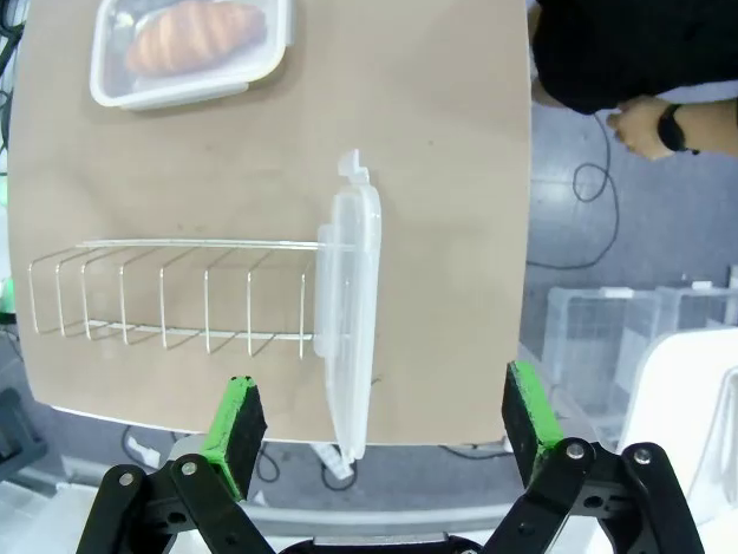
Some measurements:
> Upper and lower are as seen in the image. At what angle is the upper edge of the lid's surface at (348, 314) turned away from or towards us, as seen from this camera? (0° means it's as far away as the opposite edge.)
2 degrees away
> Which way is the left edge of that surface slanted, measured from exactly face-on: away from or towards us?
away
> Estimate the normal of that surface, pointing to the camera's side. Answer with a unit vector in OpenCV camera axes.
(-0.98, -0.02, -0.21)
